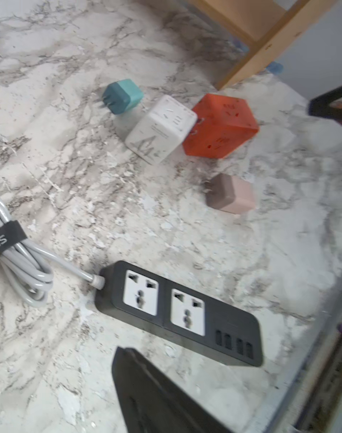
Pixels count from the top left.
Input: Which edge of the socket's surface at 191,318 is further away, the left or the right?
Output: right
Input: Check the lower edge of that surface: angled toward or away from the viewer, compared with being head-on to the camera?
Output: toward
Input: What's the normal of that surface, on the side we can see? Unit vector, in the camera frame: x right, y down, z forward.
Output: [0.62, -0.41, -0.66]
